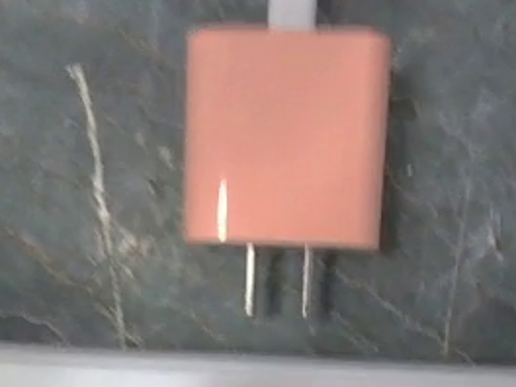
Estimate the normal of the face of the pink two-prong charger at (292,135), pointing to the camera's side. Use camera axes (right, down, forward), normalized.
x=-0.08, y=-0.11, z=-0.99
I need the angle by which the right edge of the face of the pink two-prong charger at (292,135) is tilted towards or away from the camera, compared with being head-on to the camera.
3 degrees towards the camera.
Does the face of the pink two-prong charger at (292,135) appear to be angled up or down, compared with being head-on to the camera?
Up.
